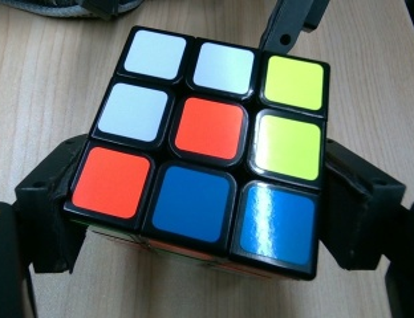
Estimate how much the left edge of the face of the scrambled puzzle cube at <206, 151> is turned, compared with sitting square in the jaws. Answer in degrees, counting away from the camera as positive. 1
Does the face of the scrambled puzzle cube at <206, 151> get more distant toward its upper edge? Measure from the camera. Yes
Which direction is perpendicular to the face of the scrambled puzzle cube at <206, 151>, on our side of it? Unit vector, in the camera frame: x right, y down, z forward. x=0.08, y=-0.36, z=-0.93
